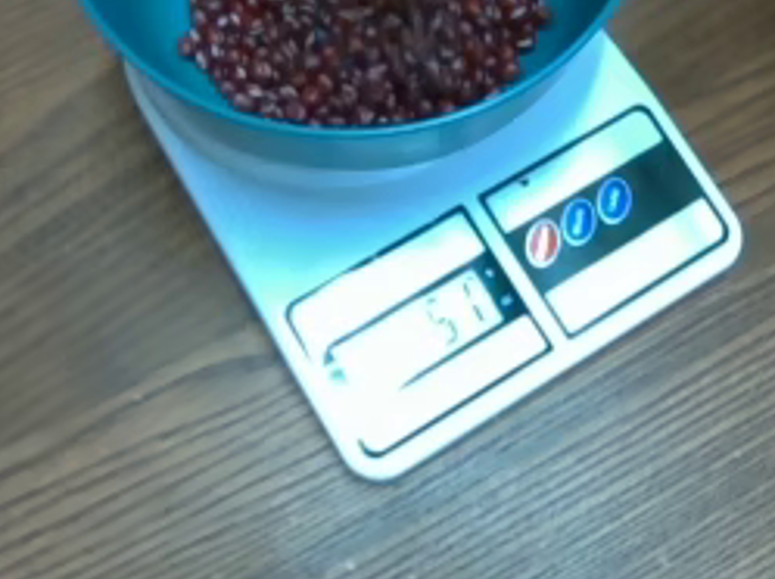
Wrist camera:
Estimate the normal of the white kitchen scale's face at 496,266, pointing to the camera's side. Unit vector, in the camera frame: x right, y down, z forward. (0.02, -0.19, -0.98)
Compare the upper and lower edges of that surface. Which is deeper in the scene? Upper.
